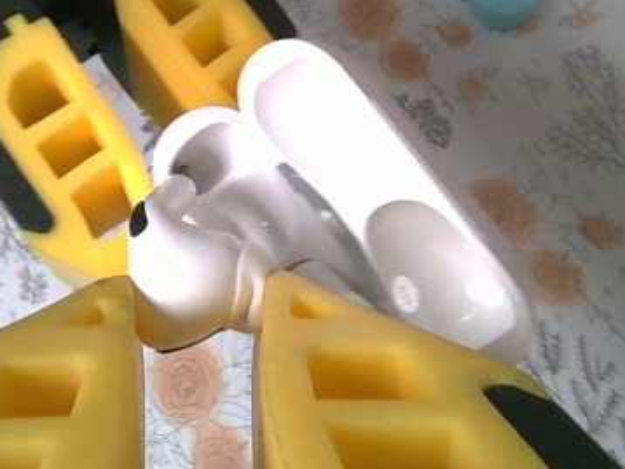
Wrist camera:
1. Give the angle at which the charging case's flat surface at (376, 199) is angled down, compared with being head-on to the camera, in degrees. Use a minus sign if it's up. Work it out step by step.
Normal (right, down, forward): x=-0.47, y=0.40, z=-0.78
Result: 24
